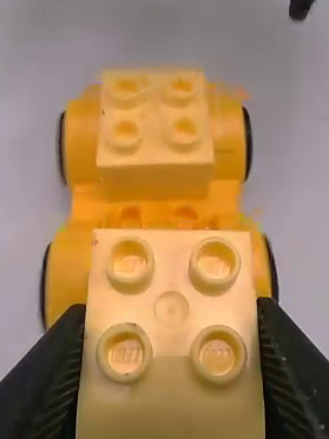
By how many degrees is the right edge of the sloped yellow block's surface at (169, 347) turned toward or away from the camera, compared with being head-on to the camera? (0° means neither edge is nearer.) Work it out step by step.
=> Normal (right, down, forward): (-0.03, -0.39, -0.92)
Result: Toward the camera by 1°.
